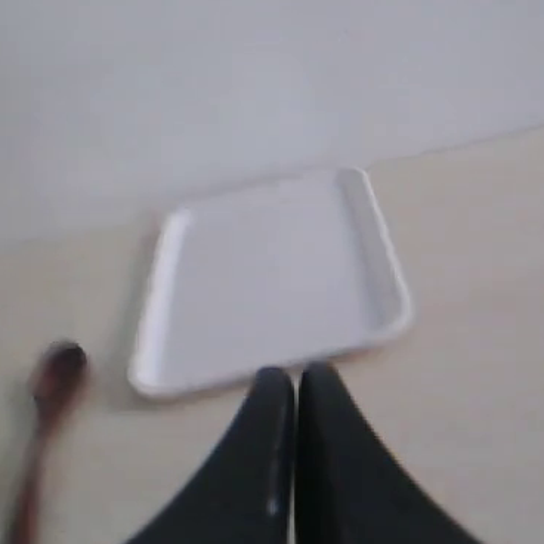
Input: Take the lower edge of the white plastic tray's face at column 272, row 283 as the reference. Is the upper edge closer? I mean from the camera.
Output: No.
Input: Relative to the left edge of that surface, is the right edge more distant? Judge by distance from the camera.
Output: No.
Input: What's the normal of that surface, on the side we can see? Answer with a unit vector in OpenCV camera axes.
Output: (-0.28, -0.81, -0.51)
